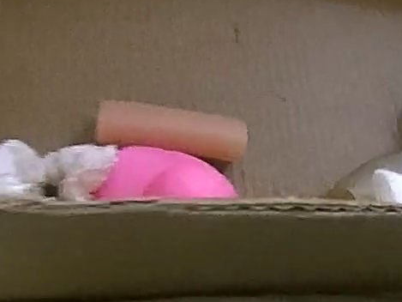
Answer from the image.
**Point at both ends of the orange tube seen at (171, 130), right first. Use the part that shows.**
(246, 145) and (96, 117)

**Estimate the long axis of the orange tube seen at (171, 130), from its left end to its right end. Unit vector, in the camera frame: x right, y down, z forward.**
[0.97, 0.20, 0.14]

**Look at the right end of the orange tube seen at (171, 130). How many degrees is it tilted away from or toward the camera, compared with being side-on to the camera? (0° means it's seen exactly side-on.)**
Away from the camera by 5 degrees

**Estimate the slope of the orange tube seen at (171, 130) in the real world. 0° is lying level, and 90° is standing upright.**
7 degrees

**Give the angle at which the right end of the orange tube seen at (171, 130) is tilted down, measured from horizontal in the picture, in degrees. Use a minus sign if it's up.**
11

